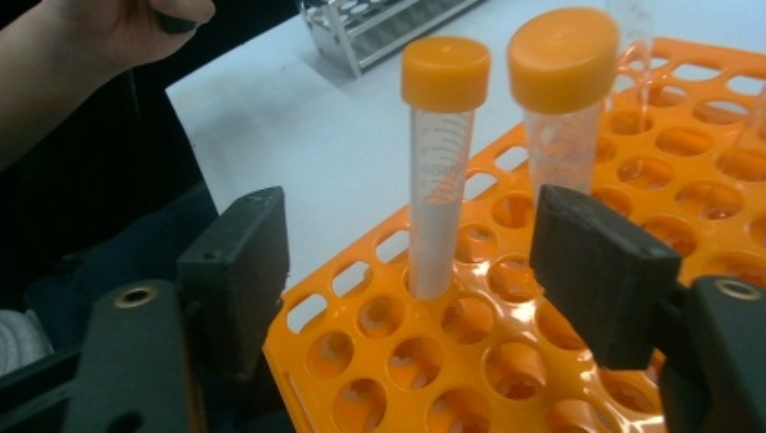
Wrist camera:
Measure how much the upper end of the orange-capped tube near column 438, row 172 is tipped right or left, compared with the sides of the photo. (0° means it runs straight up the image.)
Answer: 4 degrees right
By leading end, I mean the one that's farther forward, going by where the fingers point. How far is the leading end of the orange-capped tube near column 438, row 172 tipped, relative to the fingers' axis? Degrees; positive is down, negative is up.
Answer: 64
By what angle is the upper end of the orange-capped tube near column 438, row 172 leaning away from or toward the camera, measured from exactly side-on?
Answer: 43 degrees toward the camera
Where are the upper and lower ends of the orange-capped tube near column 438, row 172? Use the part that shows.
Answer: column 448, row 36 and column 428, row 299
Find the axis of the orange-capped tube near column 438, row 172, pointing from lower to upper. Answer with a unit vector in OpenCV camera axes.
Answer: [-0.04, -0.71, -0.70]
